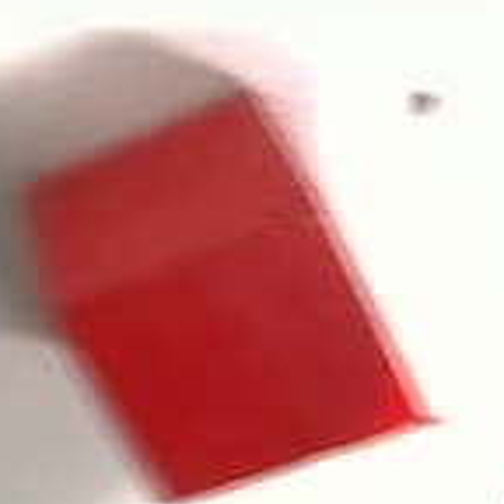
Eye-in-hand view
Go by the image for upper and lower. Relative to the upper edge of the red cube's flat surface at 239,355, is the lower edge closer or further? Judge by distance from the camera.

Further

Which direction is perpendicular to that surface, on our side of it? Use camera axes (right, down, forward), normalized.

[0.16, 0.43, -0.89]

